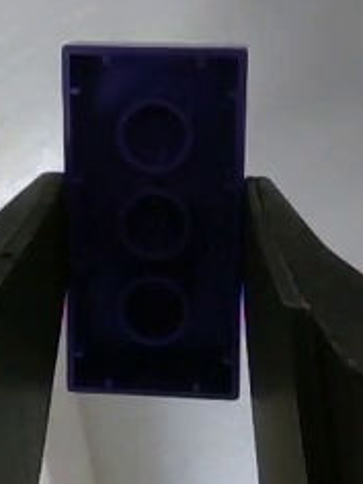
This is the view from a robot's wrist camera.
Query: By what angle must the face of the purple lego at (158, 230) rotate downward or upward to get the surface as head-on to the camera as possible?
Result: Turn it up by 11 degrees.
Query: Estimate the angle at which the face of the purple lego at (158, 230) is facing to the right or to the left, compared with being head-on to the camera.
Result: Left by 6 degrees.
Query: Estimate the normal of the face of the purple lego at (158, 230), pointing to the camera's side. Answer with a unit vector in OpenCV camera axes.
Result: [-0.08, 0.21, -0.97]
